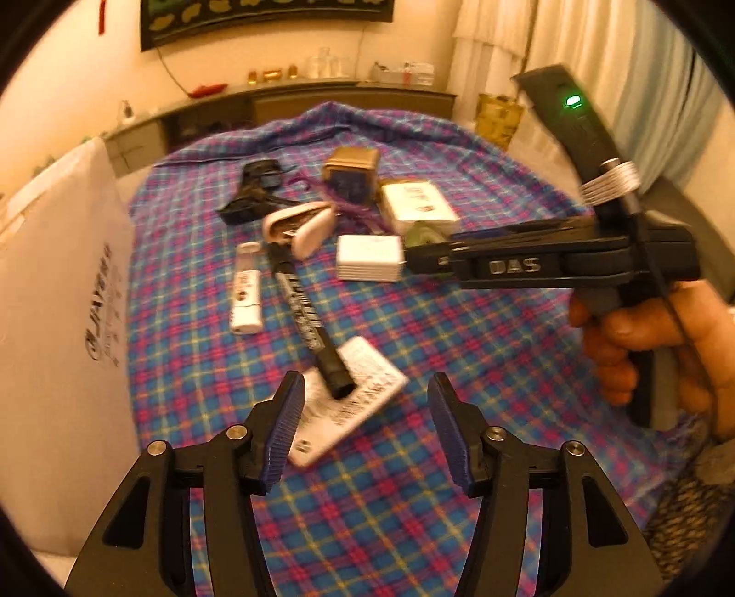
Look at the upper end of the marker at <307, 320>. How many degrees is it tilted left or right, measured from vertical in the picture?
Left by 26 degrees
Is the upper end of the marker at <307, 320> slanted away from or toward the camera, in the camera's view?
Away from the camera
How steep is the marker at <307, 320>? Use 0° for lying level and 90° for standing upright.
4 degrees
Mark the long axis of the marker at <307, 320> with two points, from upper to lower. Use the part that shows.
<271, 243> and <346, 396>
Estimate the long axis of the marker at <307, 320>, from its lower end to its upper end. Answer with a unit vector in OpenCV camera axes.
[-0.47, -0.65, 0.60]
